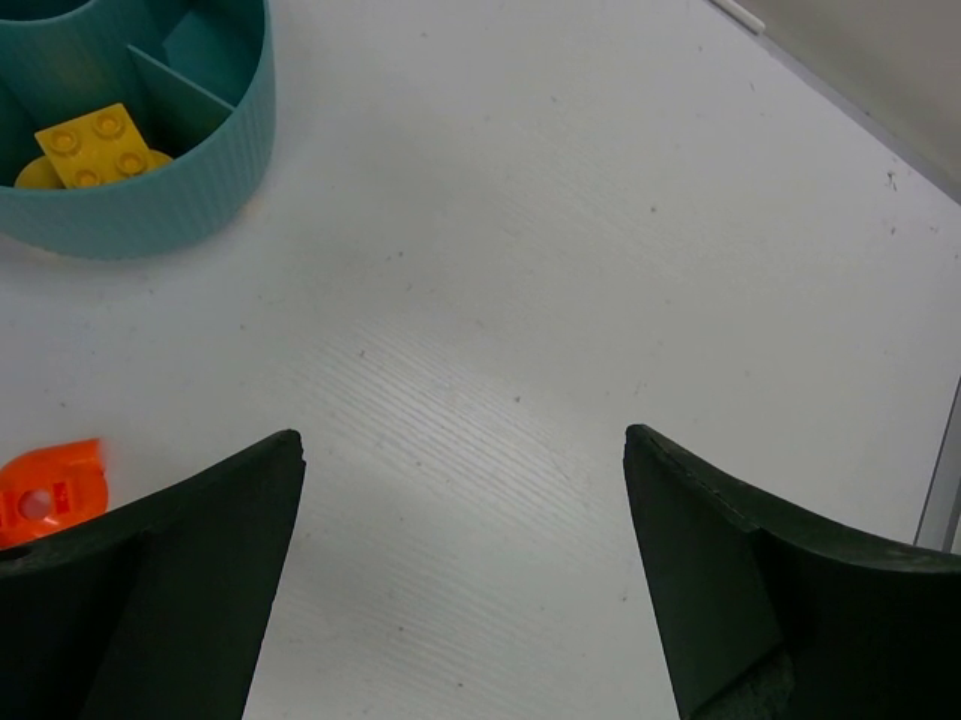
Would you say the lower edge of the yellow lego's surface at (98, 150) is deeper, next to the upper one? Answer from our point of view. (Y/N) N
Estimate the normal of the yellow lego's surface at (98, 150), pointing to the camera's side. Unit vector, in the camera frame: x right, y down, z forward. x=0.26, y=-0.12, z=-0.96
